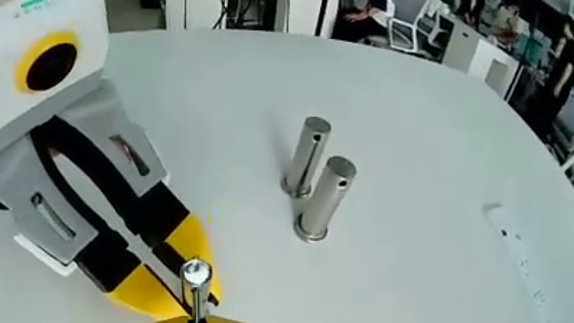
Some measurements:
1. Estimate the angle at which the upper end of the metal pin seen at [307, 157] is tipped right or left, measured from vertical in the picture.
19 deg right.
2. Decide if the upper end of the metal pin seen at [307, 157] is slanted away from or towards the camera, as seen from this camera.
Towards.
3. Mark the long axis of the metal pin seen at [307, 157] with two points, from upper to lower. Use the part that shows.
[320, 118] and [292, 196]
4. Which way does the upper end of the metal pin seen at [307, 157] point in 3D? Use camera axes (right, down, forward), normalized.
x=0.24, y=-0.75, z=-0.62
